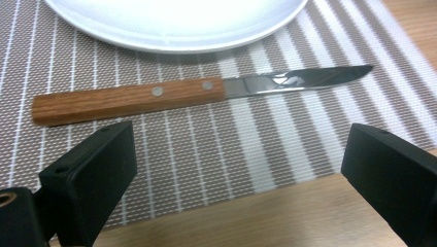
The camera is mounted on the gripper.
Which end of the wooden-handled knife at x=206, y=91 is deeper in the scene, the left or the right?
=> the right end
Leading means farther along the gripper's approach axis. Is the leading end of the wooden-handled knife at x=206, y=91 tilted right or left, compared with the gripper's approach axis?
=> right
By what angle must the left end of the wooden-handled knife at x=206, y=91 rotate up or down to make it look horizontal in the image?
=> turn it 7° up
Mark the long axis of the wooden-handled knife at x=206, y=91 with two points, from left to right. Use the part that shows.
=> x=30, y=113 and x=372, y=72
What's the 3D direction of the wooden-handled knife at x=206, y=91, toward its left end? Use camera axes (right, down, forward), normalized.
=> x=-0.96, y=0.15, z=-0.23
